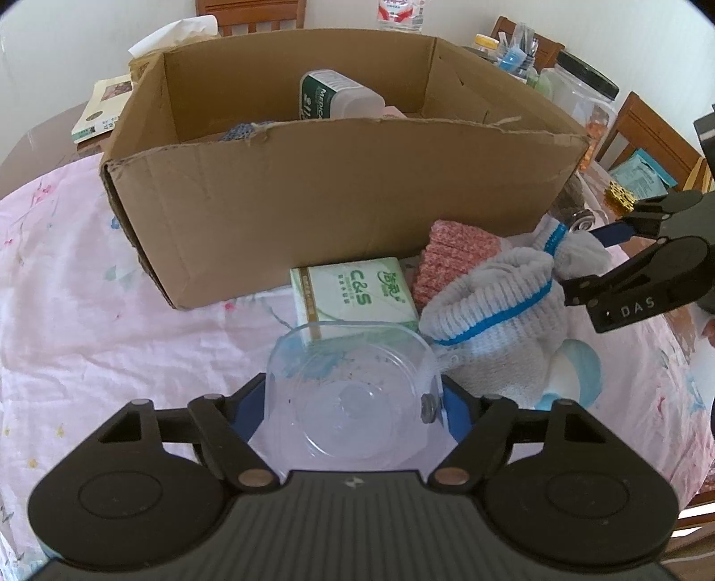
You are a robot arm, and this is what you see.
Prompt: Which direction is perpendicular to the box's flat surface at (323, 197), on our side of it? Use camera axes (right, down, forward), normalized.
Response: (0.34, 0.81, -0.47)

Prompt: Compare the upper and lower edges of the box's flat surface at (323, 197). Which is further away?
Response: Lower.

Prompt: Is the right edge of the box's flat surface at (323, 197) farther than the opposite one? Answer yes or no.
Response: Yes.

